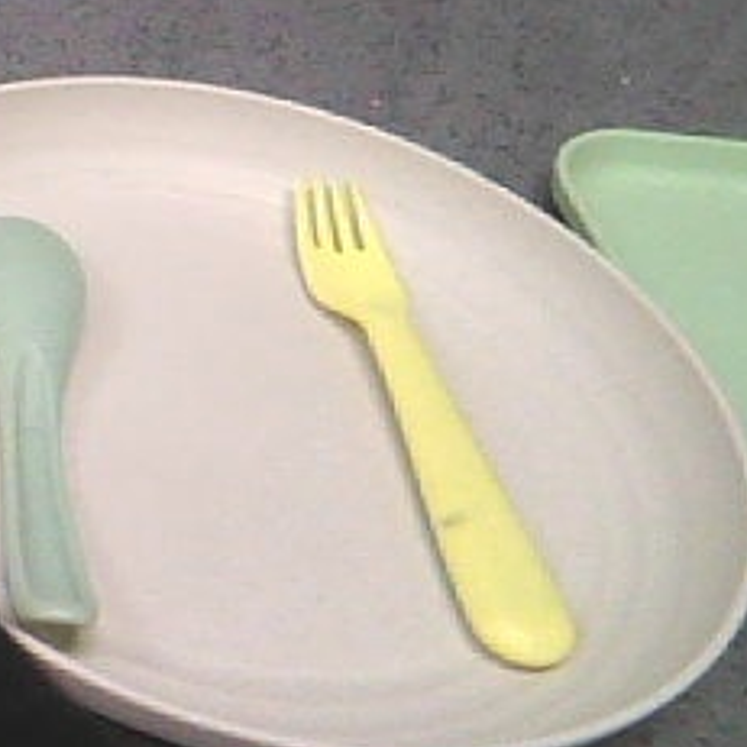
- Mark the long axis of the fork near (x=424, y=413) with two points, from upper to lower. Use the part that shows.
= (x=311, y=180) and (x=547, y=667)
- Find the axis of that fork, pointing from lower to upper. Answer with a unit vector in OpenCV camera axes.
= (-0.28, -0.66, 0.69)
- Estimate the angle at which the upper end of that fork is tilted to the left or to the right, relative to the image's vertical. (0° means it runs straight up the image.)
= Left by 26°.
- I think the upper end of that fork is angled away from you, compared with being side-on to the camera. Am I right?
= Yep.
